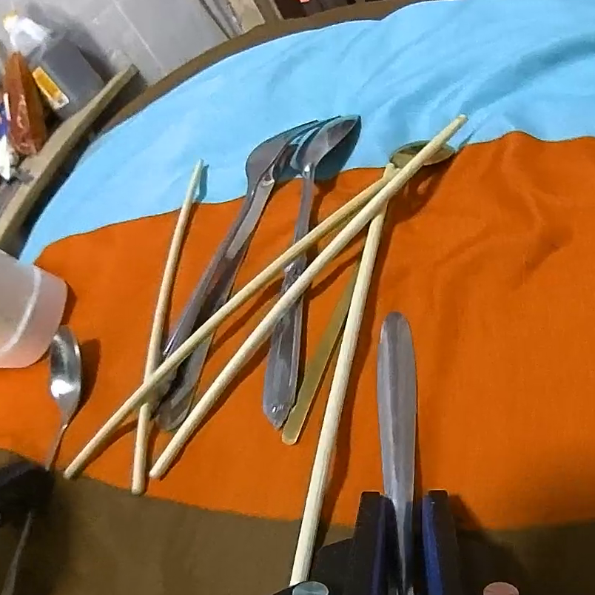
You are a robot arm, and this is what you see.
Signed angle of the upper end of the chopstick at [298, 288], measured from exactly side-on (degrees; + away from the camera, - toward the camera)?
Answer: 8
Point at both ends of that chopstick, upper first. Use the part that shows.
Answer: [465, 117] and [152, 478]
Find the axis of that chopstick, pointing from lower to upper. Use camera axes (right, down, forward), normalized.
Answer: [0.65, -0.76, 0.08]
